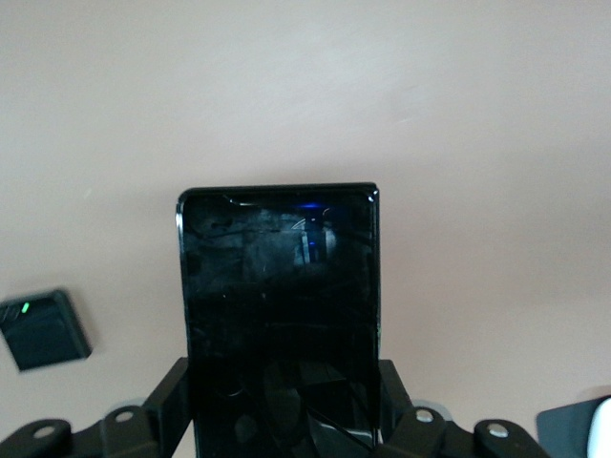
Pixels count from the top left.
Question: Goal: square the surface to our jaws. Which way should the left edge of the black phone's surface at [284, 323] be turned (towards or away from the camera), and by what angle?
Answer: turn it away from the camera by 1 degree

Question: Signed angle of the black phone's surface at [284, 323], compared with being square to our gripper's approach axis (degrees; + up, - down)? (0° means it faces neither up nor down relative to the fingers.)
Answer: -2

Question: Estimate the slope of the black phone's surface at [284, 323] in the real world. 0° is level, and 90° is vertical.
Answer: 8 degrees

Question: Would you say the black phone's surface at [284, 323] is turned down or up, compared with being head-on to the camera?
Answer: down

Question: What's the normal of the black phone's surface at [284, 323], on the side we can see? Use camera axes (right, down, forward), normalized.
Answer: (0.01, 0.12, -0.99)

